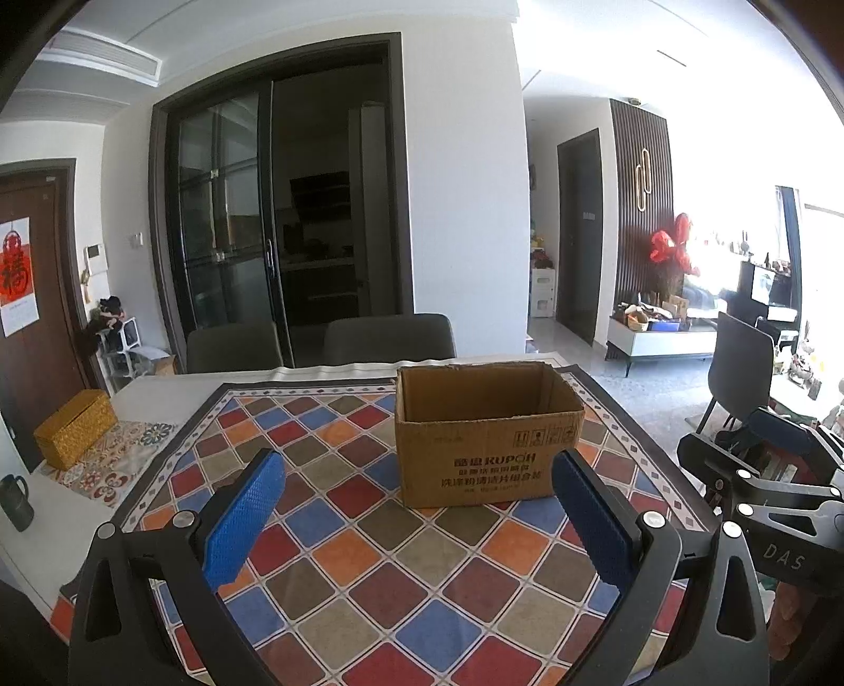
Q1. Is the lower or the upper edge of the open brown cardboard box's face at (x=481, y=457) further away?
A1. lower

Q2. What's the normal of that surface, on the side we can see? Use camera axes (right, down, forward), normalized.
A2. (0.01, 0.37, -0.93)

